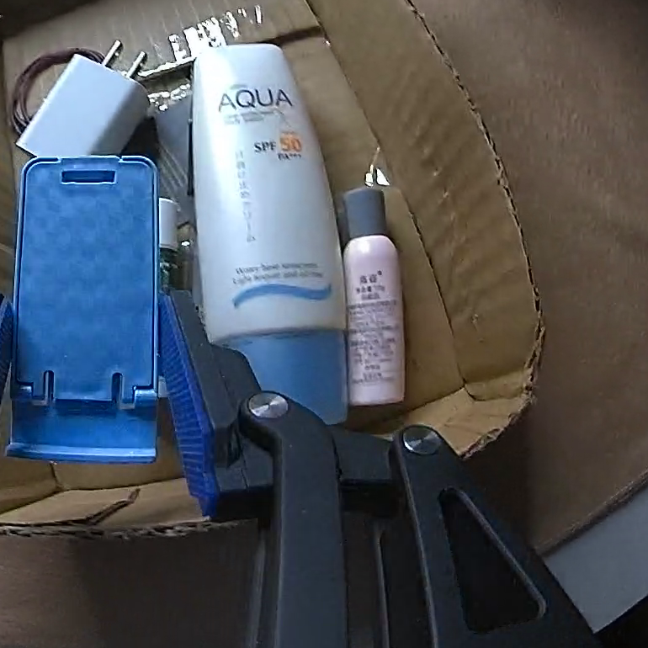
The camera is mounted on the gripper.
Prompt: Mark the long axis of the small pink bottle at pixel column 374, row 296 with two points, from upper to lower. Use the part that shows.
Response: column 362, row 186 and column 378, row 406

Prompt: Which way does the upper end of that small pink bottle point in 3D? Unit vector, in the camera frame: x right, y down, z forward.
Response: [-0.06, -0.98, 0.18]

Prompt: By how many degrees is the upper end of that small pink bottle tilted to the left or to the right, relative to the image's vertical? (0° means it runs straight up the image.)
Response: 4 degrees to the left

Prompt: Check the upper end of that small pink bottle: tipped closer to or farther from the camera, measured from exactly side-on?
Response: farther from the camera

